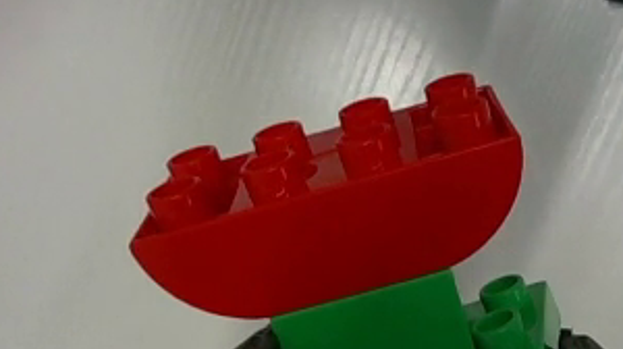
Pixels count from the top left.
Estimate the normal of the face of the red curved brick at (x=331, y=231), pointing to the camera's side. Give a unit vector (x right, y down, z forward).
(-0.09, 0.32, -0.94)
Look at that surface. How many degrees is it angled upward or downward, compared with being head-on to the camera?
22° down
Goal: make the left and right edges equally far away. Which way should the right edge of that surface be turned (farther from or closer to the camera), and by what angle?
turn it 4° farther from the camera
